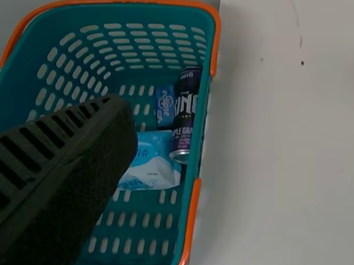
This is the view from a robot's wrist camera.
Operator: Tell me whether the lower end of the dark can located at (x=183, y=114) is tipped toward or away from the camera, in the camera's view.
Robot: Toward the camera
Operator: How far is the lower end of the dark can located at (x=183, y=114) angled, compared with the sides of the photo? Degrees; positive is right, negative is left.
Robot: -6
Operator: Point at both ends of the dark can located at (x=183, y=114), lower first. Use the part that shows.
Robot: (x=179, y=163) and (x=188, y=66)
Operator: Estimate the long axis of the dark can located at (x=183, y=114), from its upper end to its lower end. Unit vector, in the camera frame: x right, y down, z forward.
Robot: (-0.07, 0.92, -0.39)
